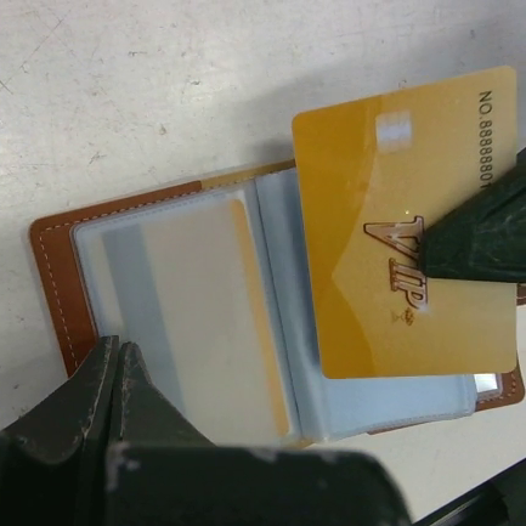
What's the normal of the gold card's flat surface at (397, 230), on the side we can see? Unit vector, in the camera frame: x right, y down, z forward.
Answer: x=-0.06, y=0.23, z=-0.97
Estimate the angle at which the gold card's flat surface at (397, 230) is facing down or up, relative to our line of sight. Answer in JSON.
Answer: {"direction": "down", "degrees": 10}
